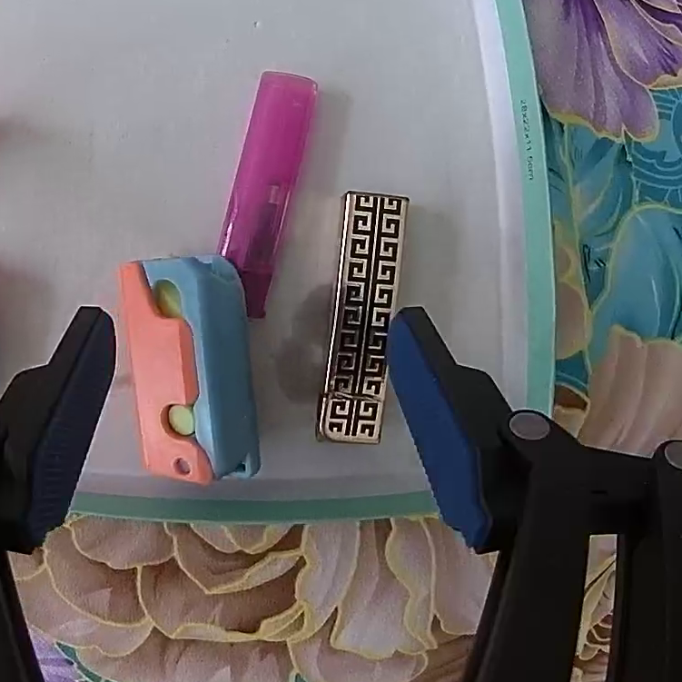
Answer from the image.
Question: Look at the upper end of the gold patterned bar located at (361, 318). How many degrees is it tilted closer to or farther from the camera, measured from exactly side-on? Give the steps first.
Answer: Ends: upper (375, 193); lower (343, 442)
Axis, lower to upper (right, down, forward): [0.12, -0.98, -0.13]
Result: 5 degrees closer to the camera

